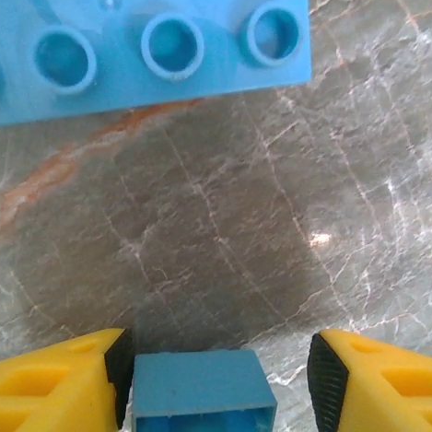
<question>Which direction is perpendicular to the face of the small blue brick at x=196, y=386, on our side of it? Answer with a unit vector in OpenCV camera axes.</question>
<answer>(0.11, -0.96, -0.26)</answer>
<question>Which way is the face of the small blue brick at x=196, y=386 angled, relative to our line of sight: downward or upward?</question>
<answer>Up</answer>
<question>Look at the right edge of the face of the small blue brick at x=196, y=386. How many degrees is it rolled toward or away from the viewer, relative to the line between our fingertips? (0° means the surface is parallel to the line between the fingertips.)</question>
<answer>7 degrees away</answer>
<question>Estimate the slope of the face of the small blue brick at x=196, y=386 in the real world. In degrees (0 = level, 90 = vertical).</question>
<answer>87 degrees</answer>
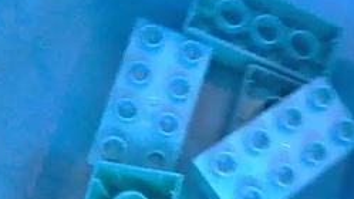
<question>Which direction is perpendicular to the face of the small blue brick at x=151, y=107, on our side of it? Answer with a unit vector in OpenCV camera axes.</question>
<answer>(0.01, -0.36, -0.93)</answer>
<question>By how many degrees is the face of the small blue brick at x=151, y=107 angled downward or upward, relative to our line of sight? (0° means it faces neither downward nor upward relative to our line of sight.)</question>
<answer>20 degrees up</answer>
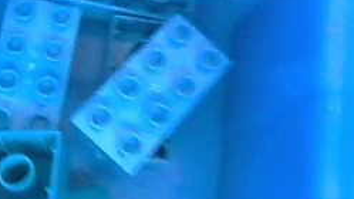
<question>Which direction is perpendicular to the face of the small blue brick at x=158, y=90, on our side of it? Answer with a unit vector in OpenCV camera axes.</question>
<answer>(0.22, -0.19, -0.96)</answer>
